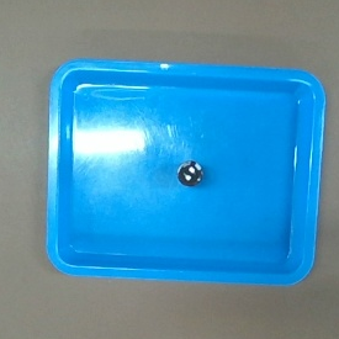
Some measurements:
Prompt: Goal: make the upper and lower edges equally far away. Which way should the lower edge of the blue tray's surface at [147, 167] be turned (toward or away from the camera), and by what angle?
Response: Turn it 1 degree away from the camera

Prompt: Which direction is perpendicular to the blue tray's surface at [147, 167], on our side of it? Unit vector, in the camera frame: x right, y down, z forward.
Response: (-0.01, -0.01, -1.00)

